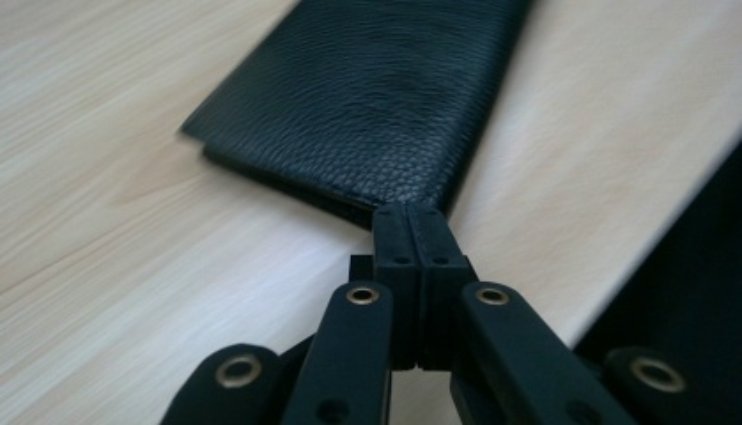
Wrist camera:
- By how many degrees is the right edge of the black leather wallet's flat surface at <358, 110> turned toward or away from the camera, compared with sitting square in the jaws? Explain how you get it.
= Normal (right, down, forward): (-0.06, -0.50, -0.87)
Line between the fingertips: (1.00, 0.00, 0.01)
Result: Toward the camera by 4 degrees
